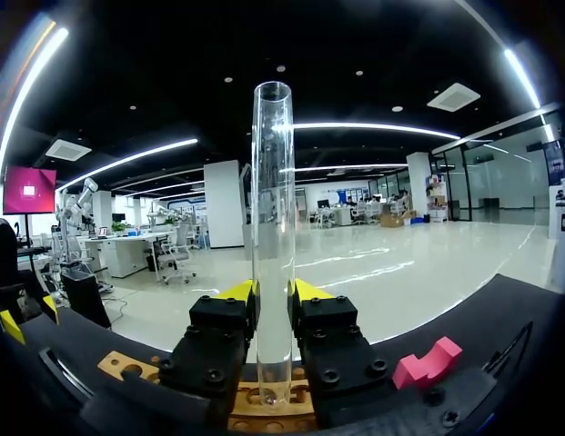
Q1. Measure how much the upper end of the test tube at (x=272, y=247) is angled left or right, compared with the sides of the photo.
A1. 0 degrees

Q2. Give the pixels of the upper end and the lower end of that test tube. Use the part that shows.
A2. (x=275, y=82) and (x=273, y=408)

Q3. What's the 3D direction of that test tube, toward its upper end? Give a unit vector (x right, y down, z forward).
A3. x=0.01, y=-1.00, z=0.03

